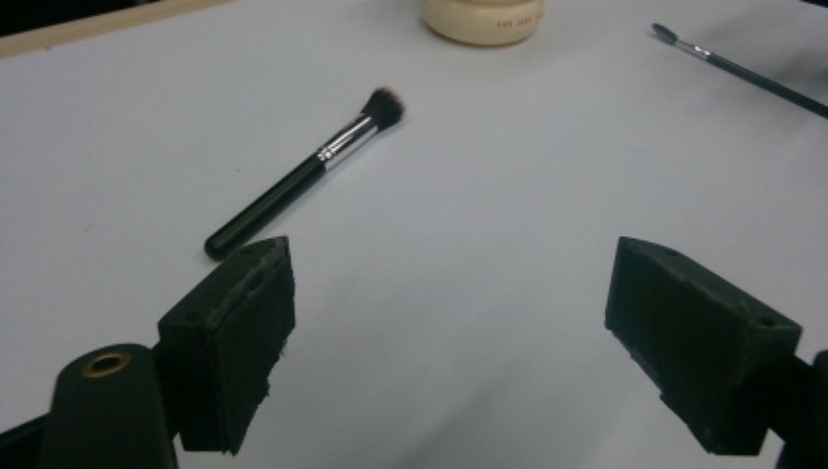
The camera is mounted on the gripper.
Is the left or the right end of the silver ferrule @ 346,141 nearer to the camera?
the left end

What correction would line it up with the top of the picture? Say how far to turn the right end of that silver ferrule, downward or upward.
turn it 38 deg downward

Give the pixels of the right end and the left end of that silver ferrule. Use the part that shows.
372,121 and 320,162

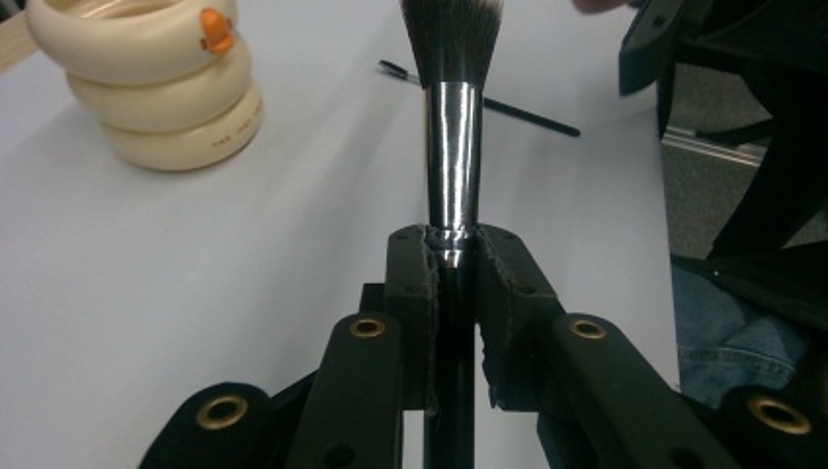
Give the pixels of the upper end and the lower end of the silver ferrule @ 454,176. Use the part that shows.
451,82 and 457,264

